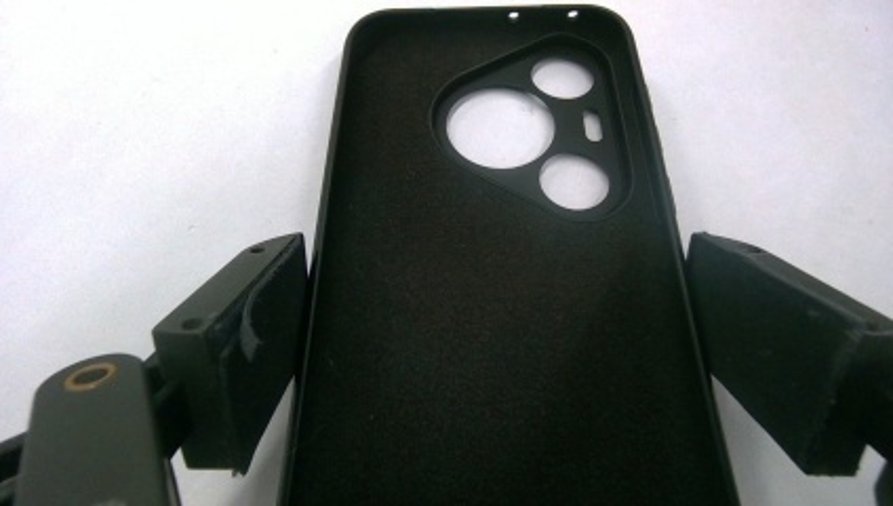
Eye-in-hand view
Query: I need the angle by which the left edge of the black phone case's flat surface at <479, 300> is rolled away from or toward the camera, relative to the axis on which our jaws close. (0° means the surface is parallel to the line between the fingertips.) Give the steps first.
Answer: Normal (right, down, forward): [-0.04, -0.41, -0.91]
Line between the fingertips: [1.00, 0.00, 0.00]
Result: 2 degrees away from the camera.
